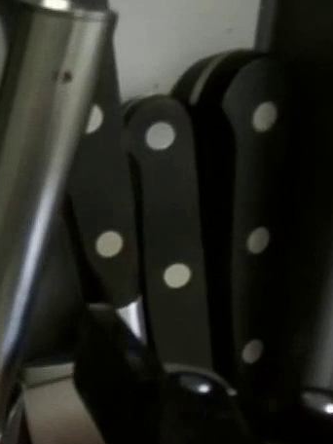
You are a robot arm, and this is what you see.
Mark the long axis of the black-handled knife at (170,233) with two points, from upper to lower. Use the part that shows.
(155,95) and (186,370)
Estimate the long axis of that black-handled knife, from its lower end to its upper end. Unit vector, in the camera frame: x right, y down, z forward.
[-0.11, -0.95, -0.30]
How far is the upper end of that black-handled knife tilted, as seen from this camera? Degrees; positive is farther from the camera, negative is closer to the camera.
-19
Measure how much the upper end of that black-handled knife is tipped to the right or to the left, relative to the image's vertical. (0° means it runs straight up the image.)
left by 6°
